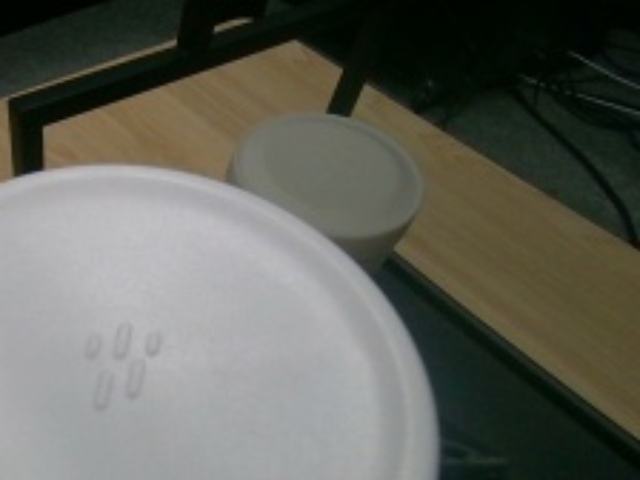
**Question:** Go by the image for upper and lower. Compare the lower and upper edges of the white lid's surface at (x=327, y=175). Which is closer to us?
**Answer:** lower

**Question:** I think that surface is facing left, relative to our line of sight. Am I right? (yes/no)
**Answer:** no

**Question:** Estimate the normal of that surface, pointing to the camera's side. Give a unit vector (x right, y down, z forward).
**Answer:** x=0.33, y=-0.66, z=-0.68

